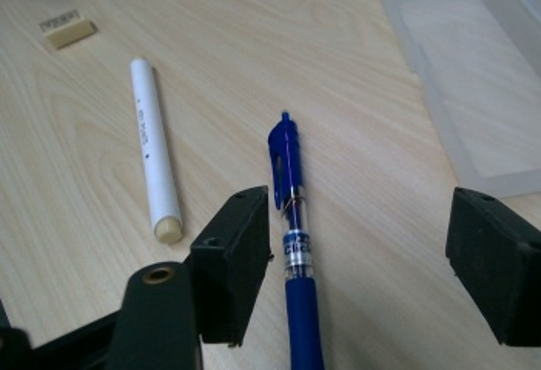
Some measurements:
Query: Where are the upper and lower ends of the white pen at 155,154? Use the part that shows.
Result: 140,59 and 169,243
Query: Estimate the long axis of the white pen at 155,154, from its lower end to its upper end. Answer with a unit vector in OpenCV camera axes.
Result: [-0.30, -0.75, 0.59]
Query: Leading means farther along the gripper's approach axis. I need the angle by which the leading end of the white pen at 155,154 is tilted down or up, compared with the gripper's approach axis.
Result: up by 36 deg
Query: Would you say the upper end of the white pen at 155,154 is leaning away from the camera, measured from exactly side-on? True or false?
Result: true
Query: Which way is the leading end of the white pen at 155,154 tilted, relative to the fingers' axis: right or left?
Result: left
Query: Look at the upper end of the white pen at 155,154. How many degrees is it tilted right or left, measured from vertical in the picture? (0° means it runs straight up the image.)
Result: left by 9 deg
